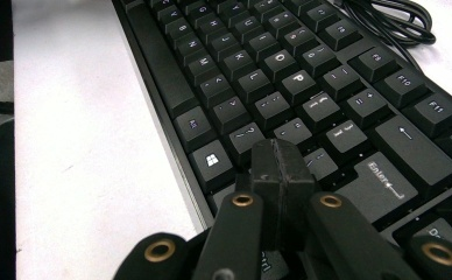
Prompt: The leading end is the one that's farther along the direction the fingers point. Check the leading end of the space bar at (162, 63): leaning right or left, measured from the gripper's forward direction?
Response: Left.

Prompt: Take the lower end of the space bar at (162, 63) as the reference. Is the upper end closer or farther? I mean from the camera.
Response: Farther.

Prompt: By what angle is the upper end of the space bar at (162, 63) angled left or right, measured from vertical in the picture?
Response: 26° left.

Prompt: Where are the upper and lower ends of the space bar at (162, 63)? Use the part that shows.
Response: (134, 6) and (186, 112)

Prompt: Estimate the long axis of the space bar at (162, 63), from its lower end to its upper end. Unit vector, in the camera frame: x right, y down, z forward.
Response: [-0.41, -0.75, 0.52]

